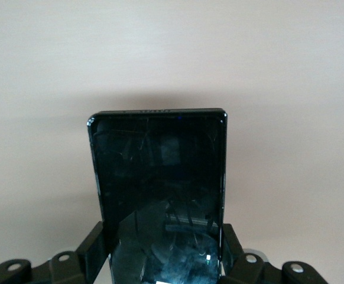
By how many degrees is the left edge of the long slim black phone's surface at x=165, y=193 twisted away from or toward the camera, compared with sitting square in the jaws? 3 degrees away from the camera
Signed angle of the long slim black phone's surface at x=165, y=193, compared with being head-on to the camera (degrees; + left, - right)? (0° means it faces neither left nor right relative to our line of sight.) 7
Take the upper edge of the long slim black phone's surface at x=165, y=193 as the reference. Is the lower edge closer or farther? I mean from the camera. farther
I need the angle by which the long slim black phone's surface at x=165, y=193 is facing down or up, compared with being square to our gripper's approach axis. 10 degrees down
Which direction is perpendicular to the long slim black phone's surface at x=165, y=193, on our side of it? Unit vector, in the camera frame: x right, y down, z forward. x=-0.08, y=0.25, z=-0.96
